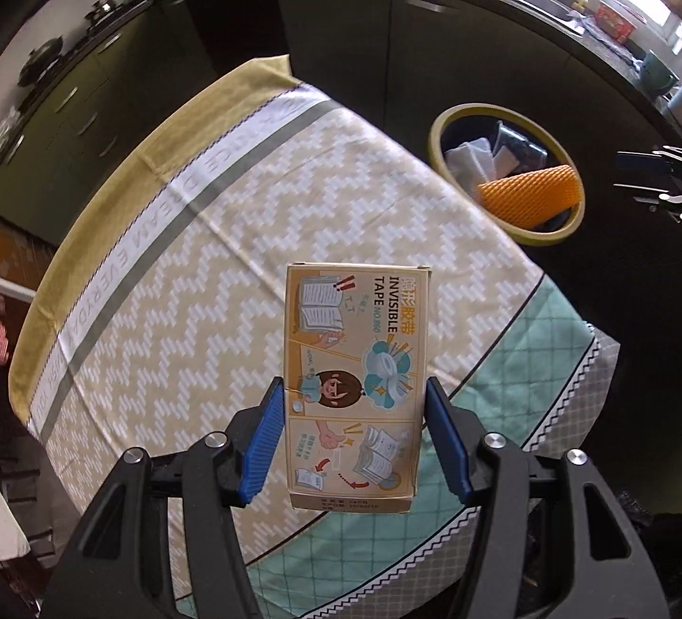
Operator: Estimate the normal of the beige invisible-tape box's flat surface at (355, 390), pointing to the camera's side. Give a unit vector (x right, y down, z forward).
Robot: x=-0.05, y=-0.04, z=-1.00
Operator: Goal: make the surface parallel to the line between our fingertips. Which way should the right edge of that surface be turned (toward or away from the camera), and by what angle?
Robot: Turn it away from the camera by 1 degree.
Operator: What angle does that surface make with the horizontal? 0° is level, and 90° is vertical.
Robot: 9 degrees.
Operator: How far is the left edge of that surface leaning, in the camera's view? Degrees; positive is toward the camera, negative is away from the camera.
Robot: 0
